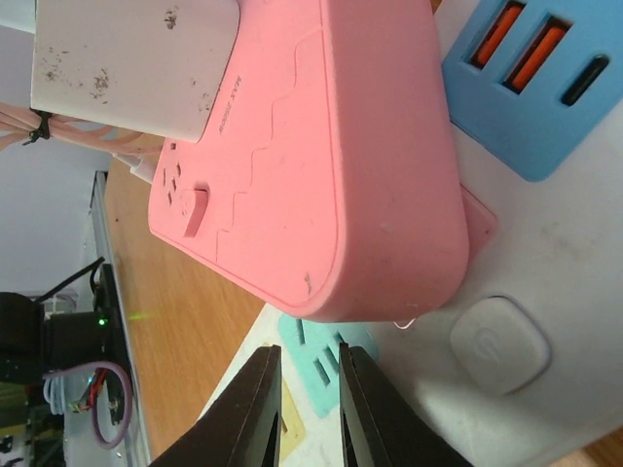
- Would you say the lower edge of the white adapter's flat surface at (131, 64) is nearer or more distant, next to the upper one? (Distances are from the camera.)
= More distant.
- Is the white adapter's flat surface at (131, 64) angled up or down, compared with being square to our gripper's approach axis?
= Down.
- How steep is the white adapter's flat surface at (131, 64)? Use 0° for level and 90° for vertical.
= 85 degrees.
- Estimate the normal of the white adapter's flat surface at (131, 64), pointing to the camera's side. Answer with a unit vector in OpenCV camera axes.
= [0.38, 0.65, -0.66]
